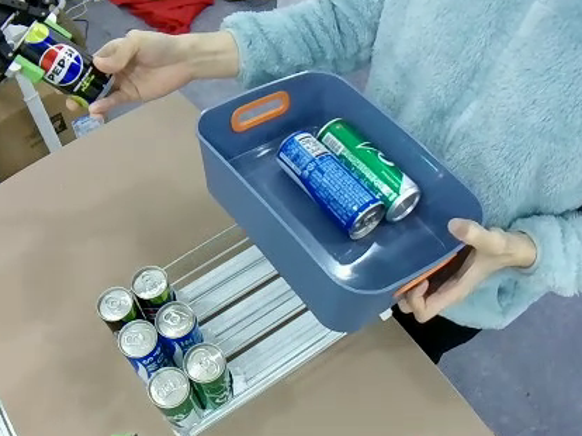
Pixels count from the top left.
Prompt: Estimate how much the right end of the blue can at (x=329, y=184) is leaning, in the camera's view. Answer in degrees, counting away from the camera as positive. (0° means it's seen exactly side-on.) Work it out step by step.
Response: Ends: right (x=373, y=229); left (x=285, y=140)
Axis, left to right (right, down, forward): x=0.60, y=0.66, z=-0.45
Result: -27

